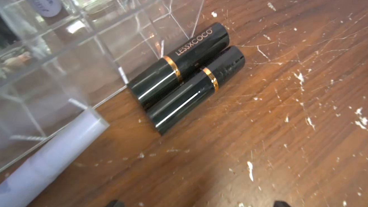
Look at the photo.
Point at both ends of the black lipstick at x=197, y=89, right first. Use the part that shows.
x=242, y=53 and x=153, y=124
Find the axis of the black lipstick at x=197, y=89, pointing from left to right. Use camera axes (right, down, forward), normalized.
x=0.78, y=-0.58, z=0.23
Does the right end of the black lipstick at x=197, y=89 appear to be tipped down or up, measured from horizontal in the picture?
up
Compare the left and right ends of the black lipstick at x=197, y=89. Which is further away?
right
